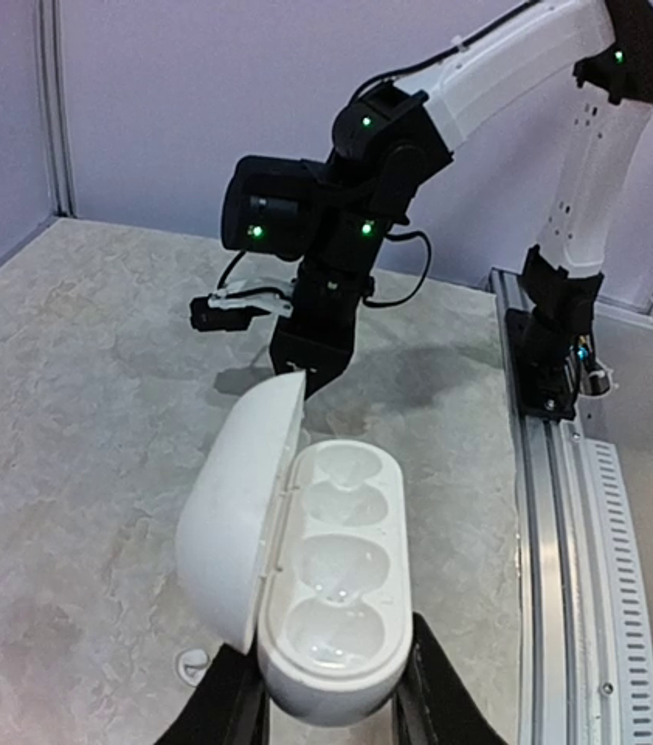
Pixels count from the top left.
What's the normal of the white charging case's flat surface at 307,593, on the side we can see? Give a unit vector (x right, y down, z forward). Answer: x=0.12, y=-0.79, z=-0.60
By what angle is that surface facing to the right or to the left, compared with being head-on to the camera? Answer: To the right by 6 degrees
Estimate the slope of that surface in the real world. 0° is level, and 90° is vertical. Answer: 5 degrees
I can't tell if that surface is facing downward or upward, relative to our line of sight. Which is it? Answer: Upward
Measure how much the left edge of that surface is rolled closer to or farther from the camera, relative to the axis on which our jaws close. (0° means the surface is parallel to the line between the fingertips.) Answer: Closer to the camera by 7 degrees
